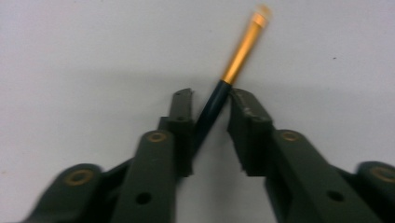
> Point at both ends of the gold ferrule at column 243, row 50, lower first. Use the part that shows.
column 226, row 82 and column 262, row 15
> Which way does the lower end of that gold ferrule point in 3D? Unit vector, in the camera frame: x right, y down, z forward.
(-0.46, 0.88, 0.10)
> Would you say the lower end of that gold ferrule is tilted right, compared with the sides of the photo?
No
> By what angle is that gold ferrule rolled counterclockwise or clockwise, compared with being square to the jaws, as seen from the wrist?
28 degrees clockwise
